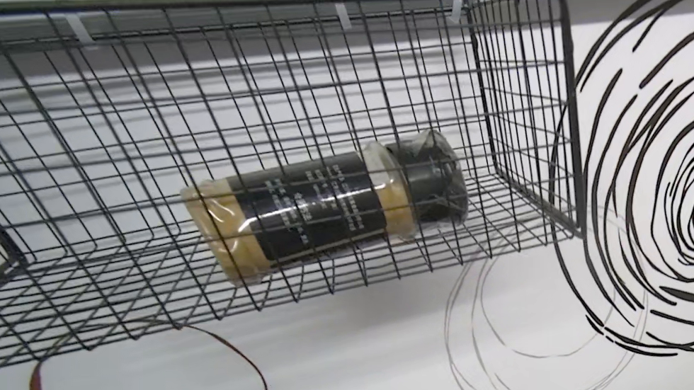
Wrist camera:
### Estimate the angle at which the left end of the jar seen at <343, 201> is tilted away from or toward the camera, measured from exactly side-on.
Toward the camera by 7°

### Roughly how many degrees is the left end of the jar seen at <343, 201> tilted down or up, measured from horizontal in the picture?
Down by 15°

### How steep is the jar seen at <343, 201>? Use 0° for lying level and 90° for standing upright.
2°

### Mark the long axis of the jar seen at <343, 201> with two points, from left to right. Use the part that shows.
<203, 239> and <461, 169>

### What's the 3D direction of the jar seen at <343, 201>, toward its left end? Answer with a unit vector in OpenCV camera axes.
[-0.94, 0.33, -0.12]

